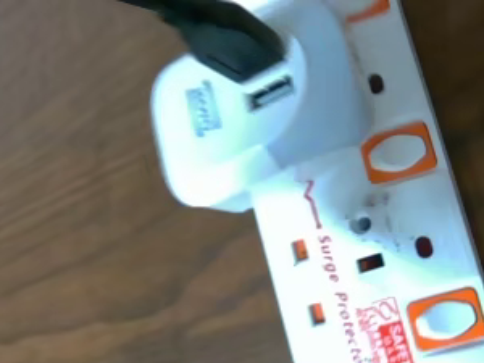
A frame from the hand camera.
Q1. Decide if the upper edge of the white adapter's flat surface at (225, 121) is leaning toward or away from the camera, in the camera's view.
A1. Away

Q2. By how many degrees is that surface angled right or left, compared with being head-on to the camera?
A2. 32 deg left

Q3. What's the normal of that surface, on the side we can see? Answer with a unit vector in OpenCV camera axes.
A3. (-0.50, -0.09, -0.86)

